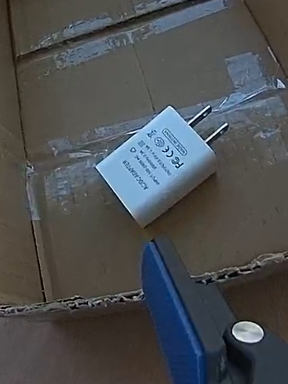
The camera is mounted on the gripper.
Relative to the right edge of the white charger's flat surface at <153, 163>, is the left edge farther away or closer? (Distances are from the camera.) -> Farther away.
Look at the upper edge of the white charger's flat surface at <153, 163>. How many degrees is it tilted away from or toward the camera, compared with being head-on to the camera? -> Away from the camera by 19°.
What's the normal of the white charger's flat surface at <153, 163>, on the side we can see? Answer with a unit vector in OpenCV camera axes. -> (-0.18, -0.26, -0.95)
